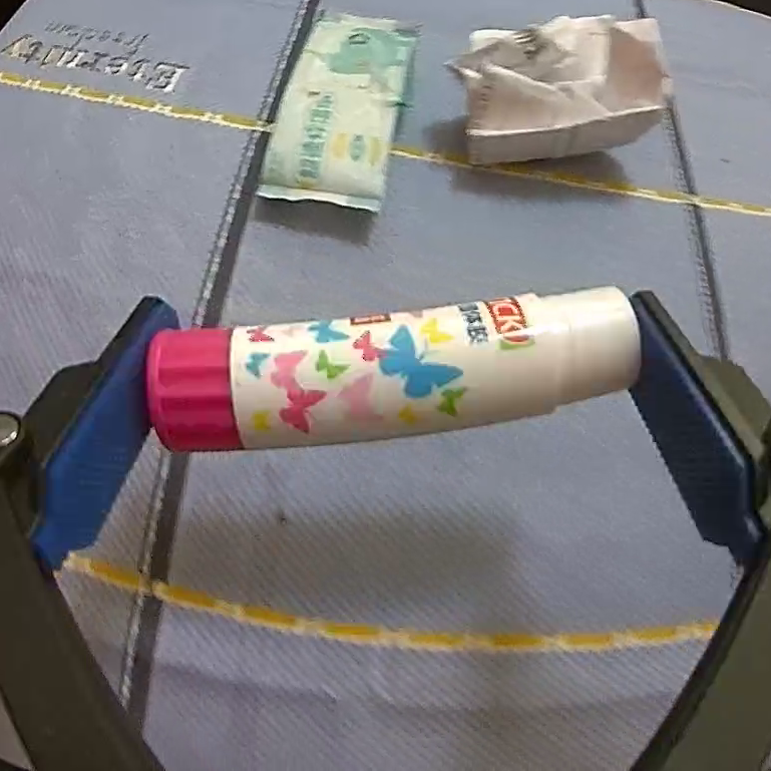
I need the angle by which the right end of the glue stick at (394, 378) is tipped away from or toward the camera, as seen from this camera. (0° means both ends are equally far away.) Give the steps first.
Ends: right (638, 334); left (147, 397)
Axis, left to right (right, down, forward): x=0.99, y=-0.13, z=0.04
Result: away by 4°
